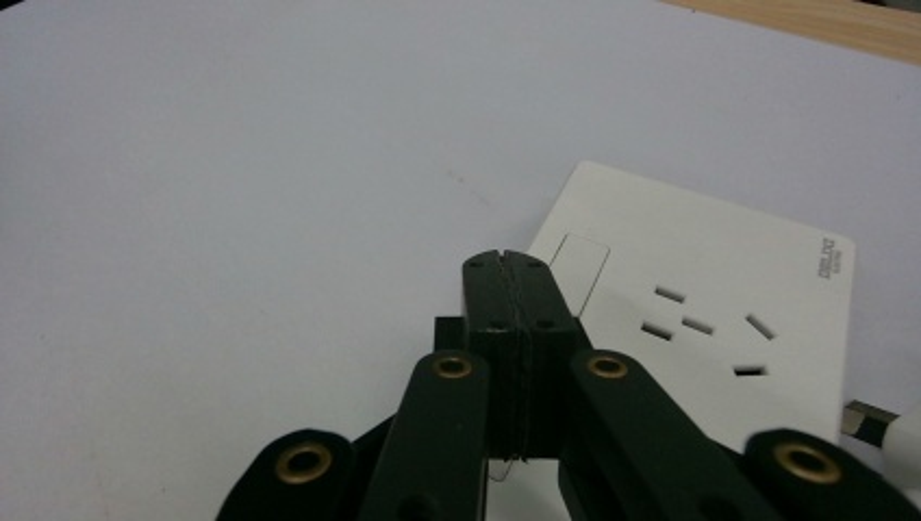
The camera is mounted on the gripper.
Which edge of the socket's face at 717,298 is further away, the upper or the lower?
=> upper
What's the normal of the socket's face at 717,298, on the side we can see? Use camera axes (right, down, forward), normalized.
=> x=-0.07, y=-0.58, z=-0.81
